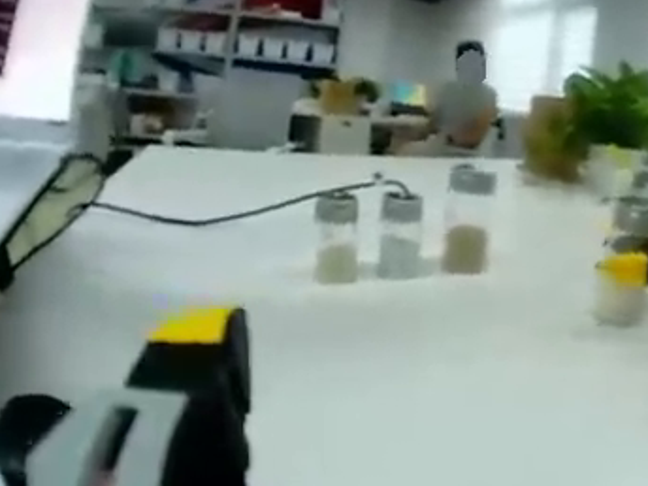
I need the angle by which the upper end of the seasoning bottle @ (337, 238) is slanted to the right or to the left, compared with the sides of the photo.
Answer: 1 degree to the right.
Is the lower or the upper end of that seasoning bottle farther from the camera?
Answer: The lower end.
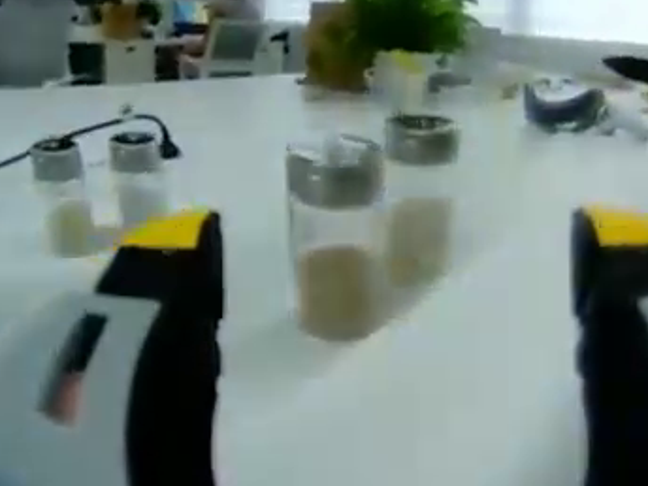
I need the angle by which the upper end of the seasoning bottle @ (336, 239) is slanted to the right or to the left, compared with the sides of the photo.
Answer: 4 degrees to the left.
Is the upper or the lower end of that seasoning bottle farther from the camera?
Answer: The lower end.
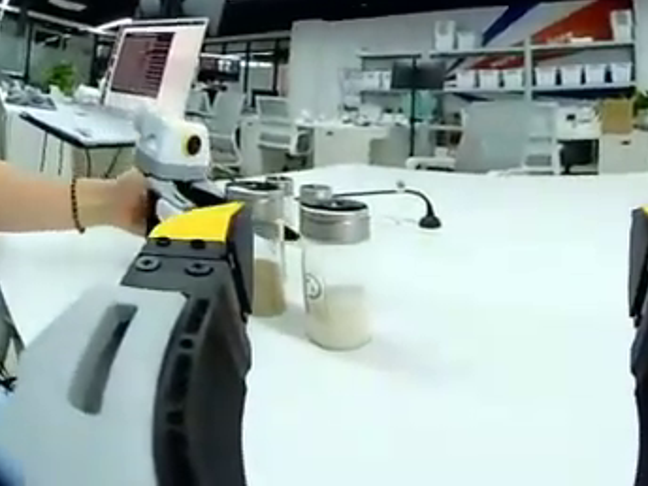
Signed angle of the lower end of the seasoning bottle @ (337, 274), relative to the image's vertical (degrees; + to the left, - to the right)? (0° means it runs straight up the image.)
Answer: -4
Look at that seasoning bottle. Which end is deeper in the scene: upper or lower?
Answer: The lower end.
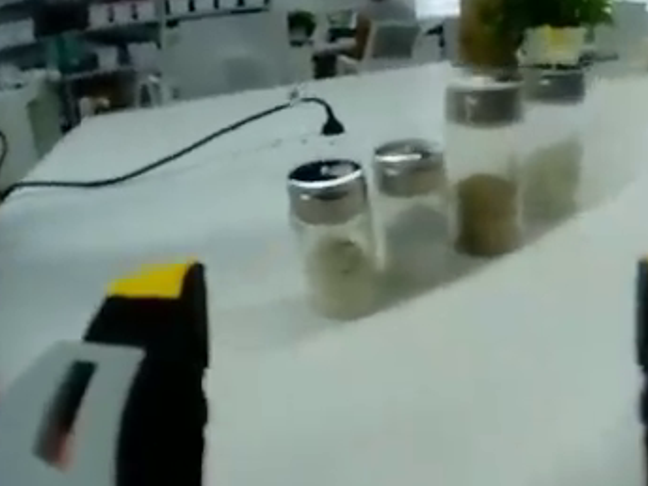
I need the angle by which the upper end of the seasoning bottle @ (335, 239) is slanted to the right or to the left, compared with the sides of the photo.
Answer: 9 degrees to the left.
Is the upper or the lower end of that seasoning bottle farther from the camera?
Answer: The lower end.
